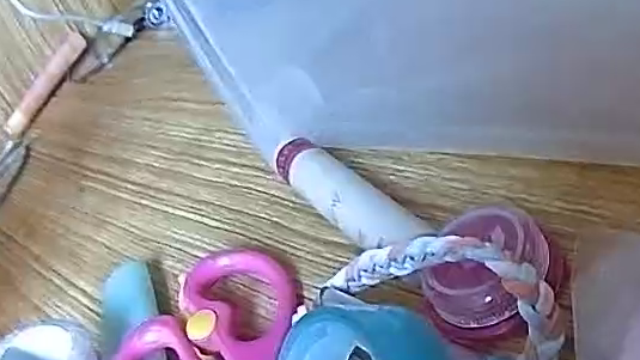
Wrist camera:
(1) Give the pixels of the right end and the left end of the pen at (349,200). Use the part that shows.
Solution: (423,249) and (277,150)
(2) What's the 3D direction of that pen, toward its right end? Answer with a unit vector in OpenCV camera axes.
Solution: x=0.48, y=0.31, z=-0.82
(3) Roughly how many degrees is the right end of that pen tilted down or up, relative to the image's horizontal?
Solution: 34 degrees down.
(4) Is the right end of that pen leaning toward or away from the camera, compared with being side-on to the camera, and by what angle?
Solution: 53 degrees toward the camera.
